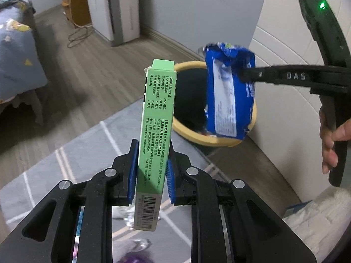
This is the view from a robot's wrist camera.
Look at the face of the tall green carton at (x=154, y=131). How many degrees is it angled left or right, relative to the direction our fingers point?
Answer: Left by 3°
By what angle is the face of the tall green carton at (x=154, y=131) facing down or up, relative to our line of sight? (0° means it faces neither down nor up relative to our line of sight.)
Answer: Down by 11°
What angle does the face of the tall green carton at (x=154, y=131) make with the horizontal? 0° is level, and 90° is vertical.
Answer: 39°
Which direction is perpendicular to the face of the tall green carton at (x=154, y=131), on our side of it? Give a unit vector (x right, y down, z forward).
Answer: [0.11, 0.20, -0.97]
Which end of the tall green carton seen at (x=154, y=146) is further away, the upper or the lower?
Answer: The lower end
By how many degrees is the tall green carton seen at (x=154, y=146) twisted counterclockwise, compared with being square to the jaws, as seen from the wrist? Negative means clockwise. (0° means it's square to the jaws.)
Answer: -5
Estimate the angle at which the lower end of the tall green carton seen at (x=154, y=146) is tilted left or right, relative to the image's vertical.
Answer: Left by 5°
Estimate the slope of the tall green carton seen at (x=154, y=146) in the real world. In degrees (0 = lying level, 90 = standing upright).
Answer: 41°
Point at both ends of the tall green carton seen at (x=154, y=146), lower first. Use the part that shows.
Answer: (x=145, y=230) and (x=161, y=59)
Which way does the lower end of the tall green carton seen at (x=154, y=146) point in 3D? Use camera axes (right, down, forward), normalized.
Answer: [-0.11, 0.97, 0.22]
